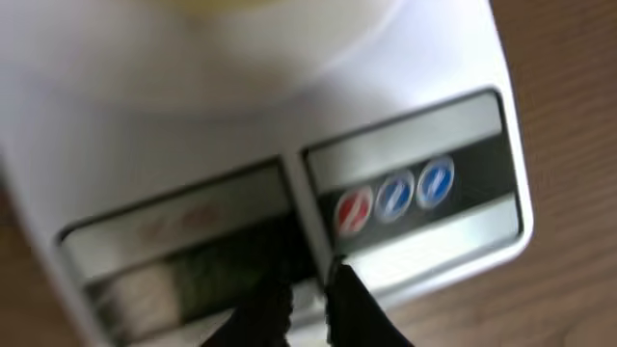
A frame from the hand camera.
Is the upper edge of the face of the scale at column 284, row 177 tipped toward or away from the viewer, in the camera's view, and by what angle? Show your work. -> Normal (right, down, forward): (0.14, 0.15, -0.98)
Result: 9 degrees toward the viewer
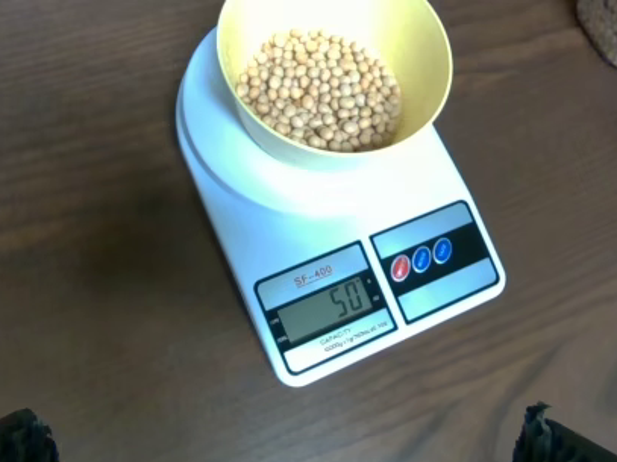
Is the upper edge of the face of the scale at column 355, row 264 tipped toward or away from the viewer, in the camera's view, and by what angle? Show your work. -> Normal (right, down, forward): (0.21, -0.24, -0.95)
Result: 11 degrees away from the viewer
